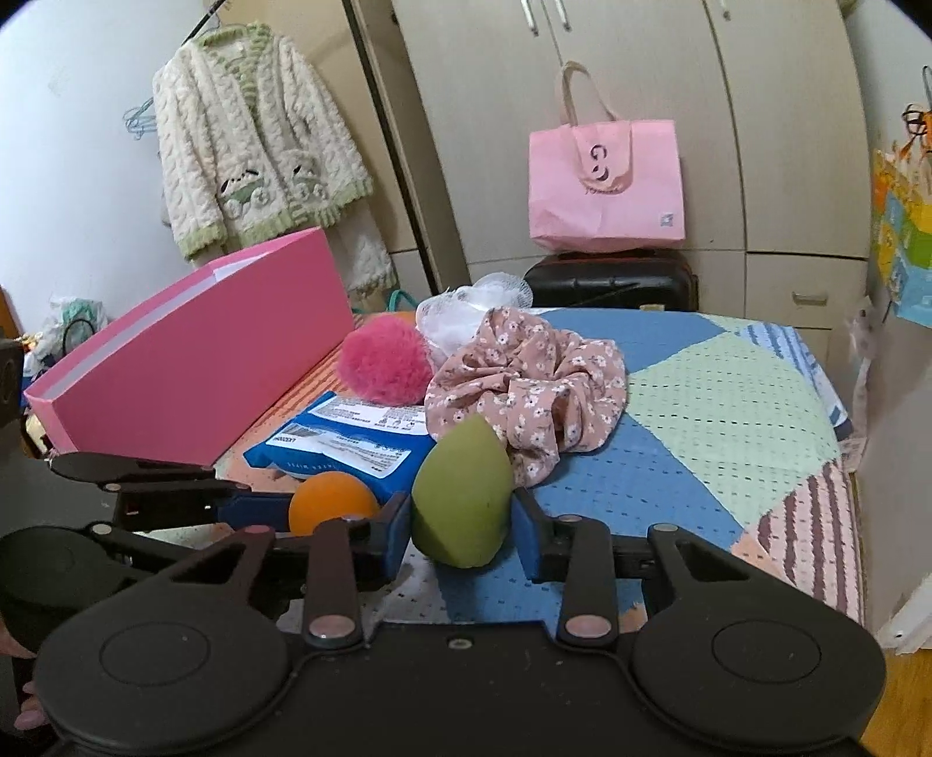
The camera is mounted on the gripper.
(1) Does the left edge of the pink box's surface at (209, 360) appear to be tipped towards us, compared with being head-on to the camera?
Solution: Yep.
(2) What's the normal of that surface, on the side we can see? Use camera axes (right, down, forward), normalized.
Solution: [0.91, 0.02, -0.42]
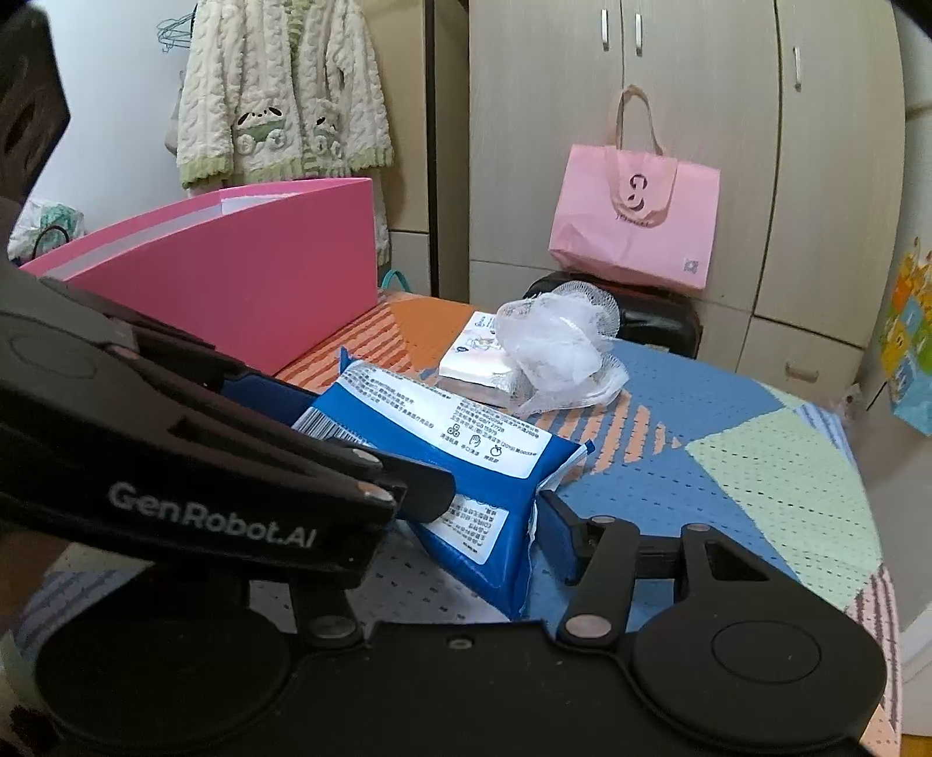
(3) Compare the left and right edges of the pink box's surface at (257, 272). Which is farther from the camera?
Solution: The right edge.
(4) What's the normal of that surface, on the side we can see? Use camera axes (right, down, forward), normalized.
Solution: [0.92, 0.23, -0.31]
